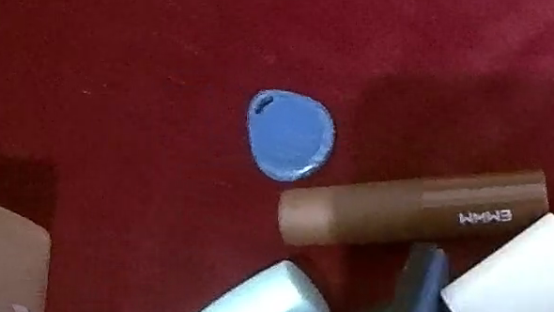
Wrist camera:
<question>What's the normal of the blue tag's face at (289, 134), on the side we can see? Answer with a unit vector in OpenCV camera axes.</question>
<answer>(-0.37, -0.35, -0.86)</answer>
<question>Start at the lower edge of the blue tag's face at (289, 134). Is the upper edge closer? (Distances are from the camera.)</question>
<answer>no</answer>
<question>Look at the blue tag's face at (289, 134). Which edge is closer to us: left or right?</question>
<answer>right</answer>
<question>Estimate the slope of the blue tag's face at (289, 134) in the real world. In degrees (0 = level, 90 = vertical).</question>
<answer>0°</answer>
